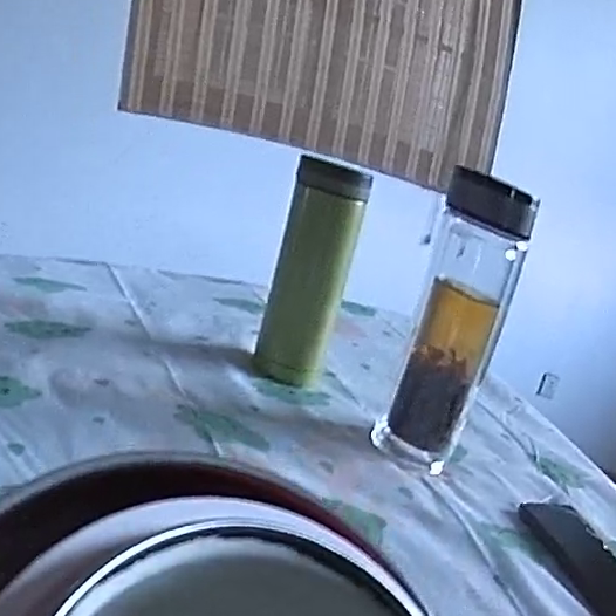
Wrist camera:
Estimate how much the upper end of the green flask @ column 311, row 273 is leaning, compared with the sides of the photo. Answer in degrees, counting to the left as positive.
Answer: -13
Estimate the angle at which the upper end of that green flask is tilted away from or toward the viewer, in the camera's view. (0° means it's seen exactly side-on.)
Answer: 10° toward the viewer
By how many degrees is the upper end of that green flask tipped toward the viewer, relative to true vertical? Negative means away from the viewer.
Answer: -1
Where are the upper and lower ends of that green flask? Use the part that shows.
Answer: column 335, row 162 and column 283, row 385
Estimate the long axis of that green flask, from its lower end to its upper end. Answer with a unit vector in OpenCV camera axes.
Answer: (0.26, -0.94, -0.22)
